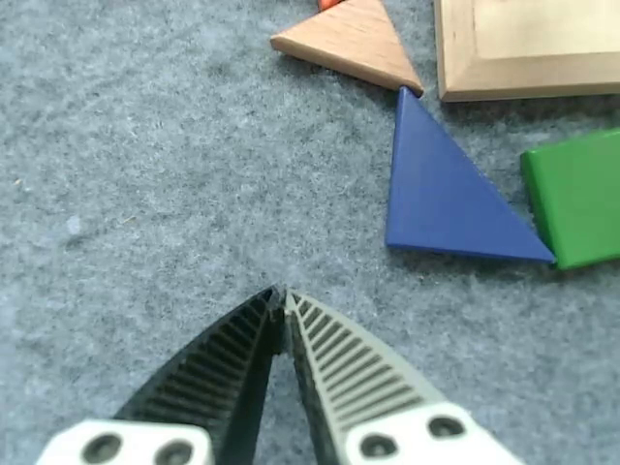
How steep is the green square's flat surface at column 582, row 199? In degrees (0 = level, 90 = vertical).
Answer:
4 degrees
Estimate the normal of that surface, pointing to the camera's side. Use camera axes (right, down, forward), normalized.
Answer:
x=-0.12, y=-0.07, z=-0.99
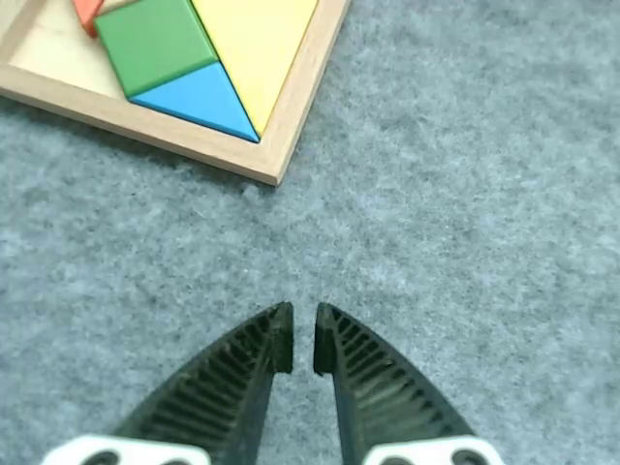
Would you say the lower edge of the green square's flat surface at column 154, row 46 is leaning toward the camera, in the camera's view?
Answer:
yes
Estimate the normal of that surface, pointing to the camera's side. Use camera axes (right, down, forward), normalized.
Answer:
x=0.00, y=-0.22, z=-0.97
